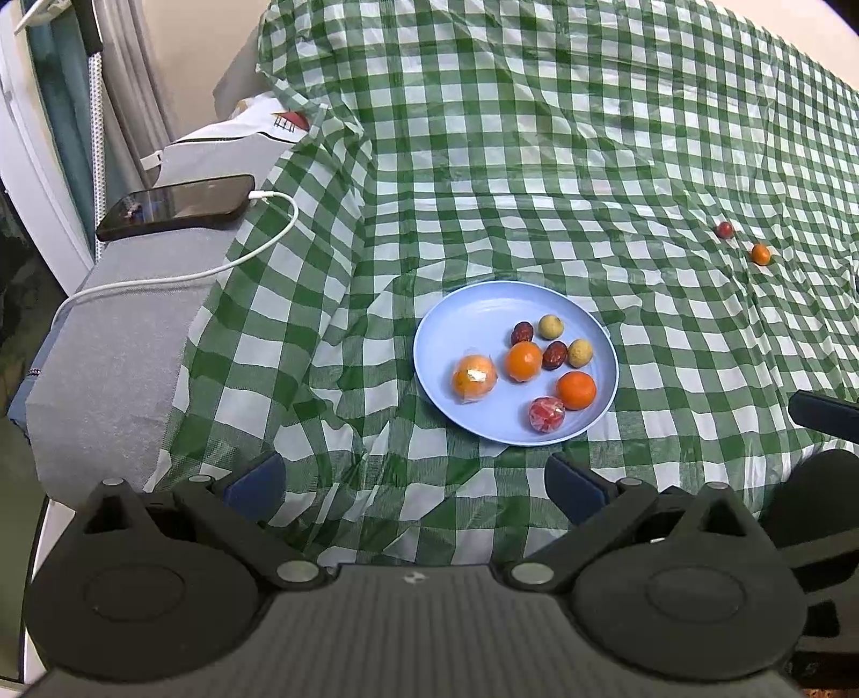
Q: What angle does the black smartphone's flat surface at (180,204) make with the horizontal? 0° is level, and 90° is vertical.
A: 7 degrees.
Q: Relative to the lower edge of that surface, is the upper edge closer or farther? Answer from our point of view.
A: Farther.
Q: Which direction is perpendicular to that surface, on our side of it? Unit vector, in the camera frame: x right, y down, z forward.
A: [0.11, -0.62, -0.77]
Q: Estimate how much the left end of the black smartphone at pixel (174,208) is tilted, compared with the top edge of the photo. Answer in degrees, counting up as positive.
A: -10
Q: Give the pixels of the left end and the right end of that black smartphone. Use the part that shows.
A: (95,224) and (255,197)
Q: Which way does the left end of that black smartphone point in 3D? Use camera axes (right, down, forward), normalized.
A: [-0.98, 0.05, -0.18]
